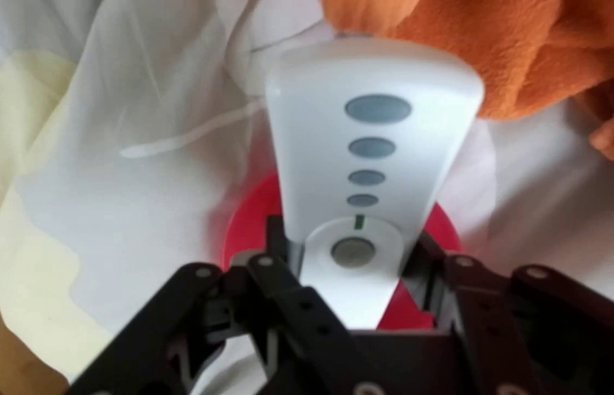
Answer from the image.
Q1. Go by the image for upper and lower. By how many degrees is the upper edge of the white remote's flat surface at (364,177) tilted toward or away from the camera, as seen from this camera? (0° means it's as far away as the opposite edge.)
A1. toward by 40 deg

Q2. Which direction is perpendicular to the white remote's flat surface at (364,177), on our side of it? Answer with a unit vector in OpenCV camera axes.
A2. x=0.00, y=0.67, z=-0.74

